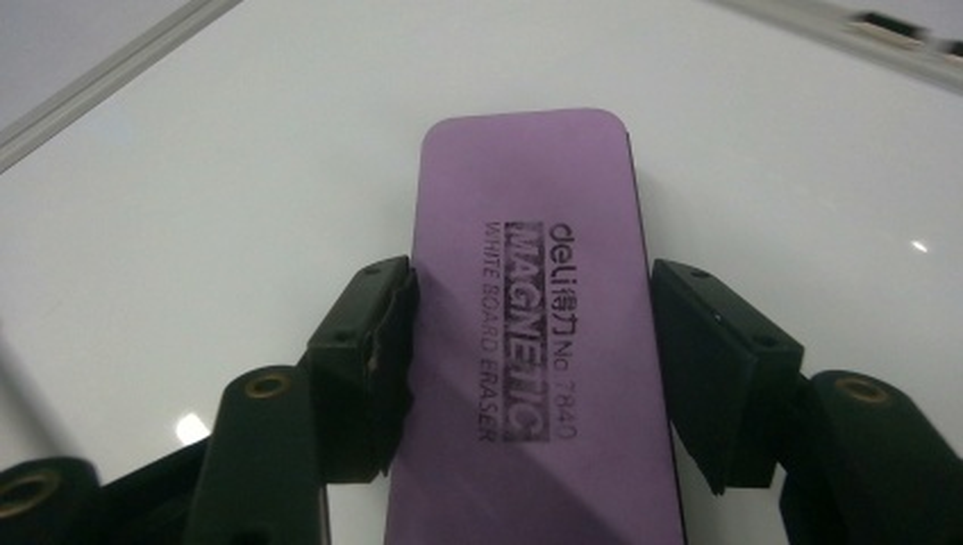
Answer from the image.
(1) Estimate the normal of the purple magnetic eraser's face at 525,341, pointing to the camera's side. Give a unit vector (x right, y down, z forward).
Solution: x=-0.12, y=-0.40, z=-0.91
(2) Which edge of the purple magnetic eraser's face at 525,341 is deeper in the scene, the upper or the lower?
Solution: Upper
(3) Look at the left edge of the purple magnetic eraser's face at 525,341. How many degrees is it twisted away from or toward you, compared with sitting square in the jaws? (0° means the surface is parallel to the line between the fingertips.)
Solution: 7° away
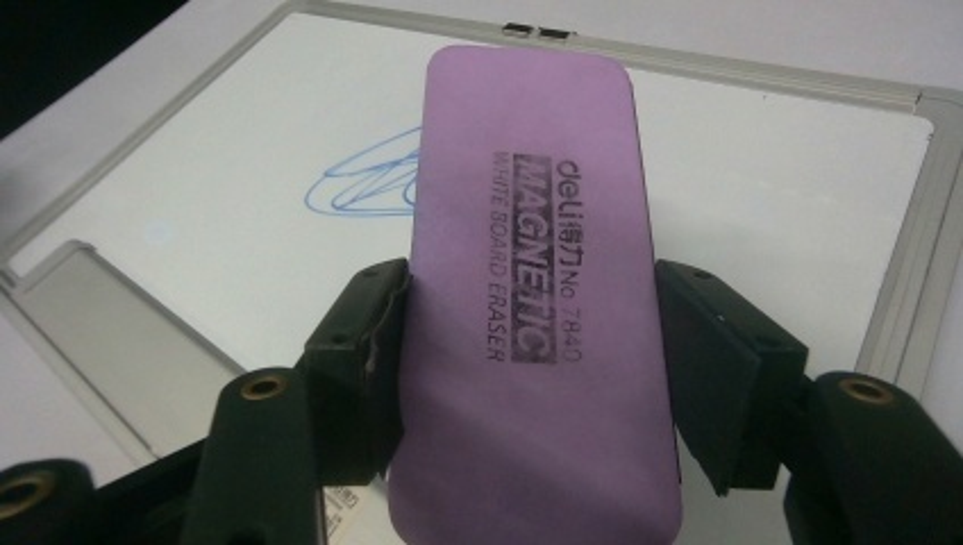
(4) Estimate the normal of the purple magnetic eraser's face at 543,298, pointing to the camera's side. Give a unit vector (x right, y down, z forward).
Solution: x=0.01, y=-0.37, z=-0.93
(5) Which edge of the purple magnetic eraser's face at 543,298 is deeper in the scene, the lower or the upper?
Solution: Upper
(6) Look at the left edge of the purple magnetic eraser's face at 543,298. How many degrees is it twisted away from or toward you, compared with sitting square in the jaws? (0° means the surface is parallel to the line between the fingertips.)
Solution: 0°
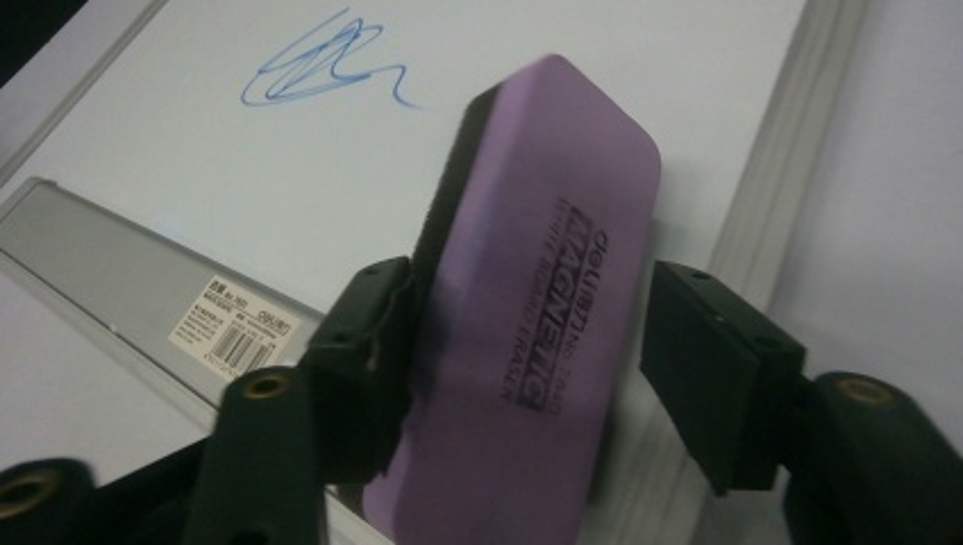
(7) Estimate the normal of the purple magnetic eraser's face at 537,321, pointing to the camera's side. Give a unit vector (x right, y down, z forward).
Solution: x=0.56, y=-0.05, z=-0.82
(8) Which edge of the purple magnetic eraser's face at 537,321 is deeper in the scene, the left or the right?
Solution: Right
